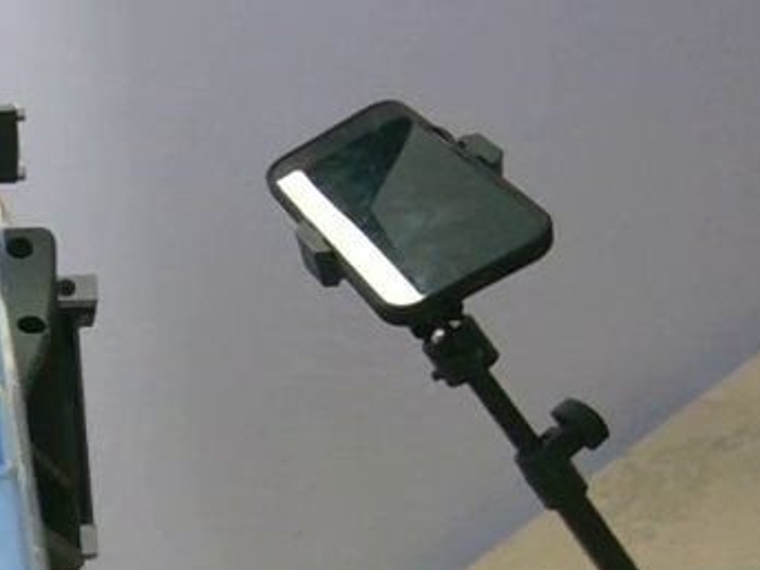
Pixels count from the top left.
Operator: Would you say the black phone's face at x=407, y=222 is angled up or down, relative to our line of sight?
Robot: up
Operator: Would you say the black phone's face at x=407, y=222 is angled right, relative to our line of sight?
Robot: no
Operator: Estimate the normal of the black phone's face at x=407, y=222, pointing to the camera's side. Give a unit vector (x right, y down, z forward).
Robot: [-0.24, -0.69, -0.68]
